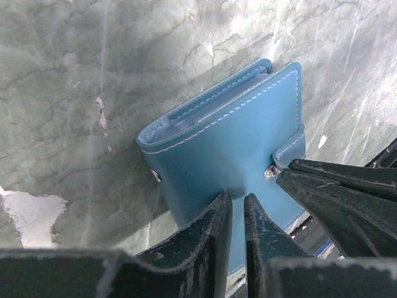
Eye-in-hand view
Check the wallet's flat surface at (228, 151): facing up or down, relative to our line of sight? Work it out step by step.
Normal (right, down, forward): [0.51, 0.44, -0.74]
Result: Down
